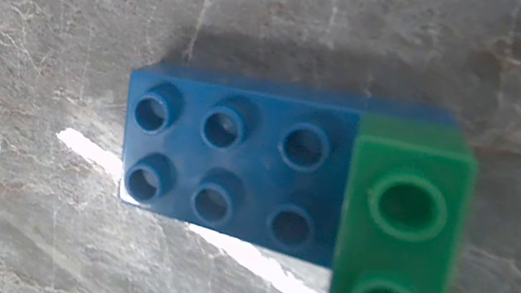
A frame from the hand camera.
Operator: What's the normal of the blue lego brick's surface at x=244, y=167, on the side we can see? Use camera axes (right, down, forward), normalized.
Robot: x=-0.18, y=0.19, z=-0.97
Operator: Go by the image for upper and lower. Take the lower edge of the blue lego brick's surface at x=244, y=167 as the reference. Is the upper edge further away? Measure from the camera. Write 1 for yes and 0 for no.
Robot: 0
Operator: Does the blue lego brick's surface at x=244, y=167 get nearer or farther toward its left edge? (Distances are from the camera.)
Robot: Farther.
